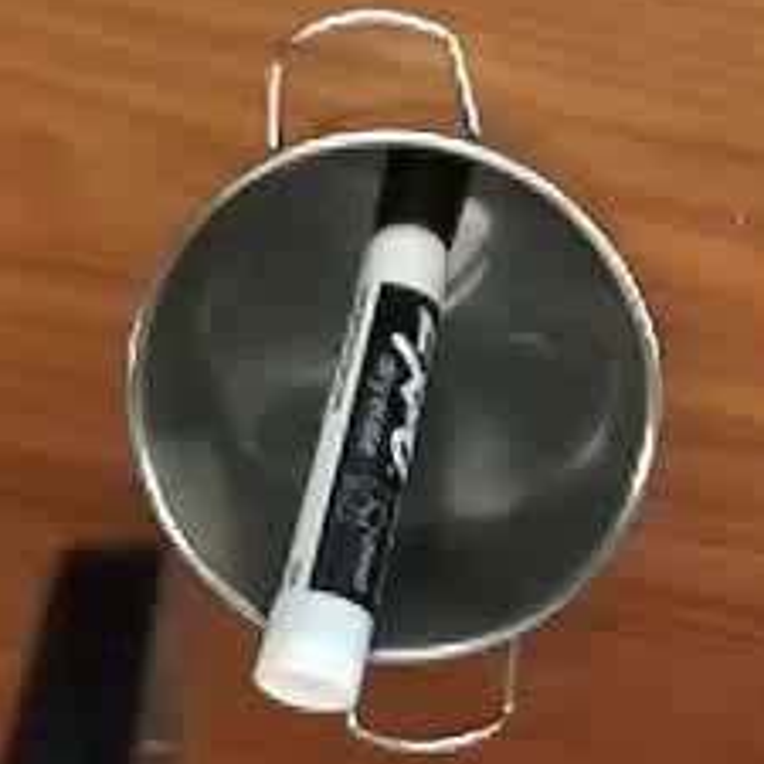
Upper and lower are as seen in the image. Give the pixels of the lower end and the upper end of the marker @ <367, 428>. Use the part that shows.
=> <302, 710> and <432, 149>
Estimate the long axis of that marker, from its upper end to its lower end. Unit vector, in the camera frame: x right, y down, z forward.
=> (-0.20, 0.85, -0.49)
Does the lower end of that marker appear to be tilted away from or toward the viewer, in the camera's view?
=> toward the viewer
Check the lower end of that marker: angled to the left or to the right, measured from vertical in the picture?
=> to the left
